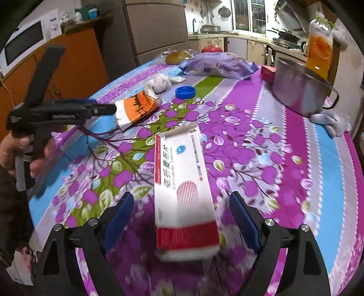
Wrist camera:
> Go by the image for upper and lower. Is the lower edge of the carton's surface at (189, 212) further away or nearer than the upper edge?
nearer
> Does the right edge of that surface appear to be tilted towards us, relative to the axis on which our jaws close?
yes
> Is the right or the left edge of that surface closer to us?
the right edge
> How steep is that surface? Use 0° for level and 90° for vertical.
8°
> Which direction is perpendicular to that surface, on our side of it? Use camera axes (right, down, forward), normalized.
[-0.25, -0.61, -0.75]
